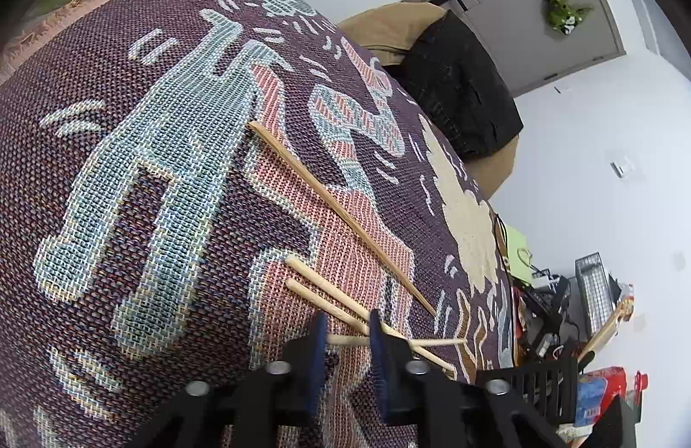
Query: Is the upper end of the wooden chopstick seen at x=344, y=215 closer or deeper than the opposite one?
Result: closer
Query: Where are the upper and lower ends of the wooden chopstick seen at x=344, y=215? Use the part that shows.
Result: x=251, y=120 and x=435, y=314
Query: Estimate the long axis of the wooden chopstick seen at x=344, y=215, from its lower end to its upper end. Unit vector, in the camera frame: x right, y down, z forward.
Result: [-0.64, -0.67, -0.37]
